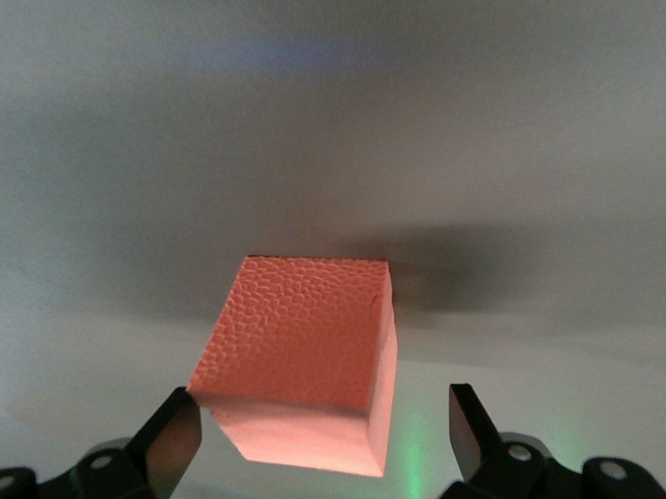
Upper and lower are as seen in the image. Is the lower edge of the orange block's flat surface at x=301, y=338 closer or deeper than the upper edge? Closer
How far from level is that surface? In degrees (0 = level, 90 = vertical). 89°
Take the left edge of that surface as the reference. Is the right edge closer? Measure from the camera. Yes
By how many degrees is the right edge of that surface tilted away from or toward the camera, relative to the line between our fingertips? Toward by 6°
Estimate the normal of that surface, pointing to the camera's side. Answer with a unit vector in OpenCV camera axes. x=-0.14, y=-0.71, z=-0.69
